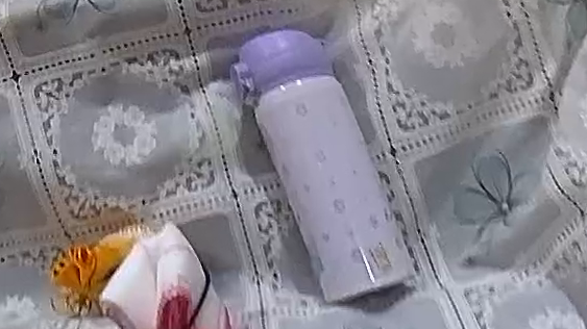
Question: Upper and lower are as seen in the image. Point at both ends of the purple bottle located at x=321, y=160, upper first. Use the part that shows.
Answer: x=269, y=32 and x=369, y=292

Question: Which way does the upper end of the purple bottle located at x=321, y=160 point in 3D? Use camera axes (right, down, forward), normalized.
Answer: (-0.33, -0.92, 0.19)

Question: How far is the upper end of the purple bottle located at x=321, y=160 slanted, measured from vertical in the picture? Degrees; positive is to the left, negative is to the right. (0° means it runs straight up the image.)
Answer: 21

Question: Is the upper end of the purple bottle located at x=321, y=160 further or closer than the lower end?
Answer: Further.

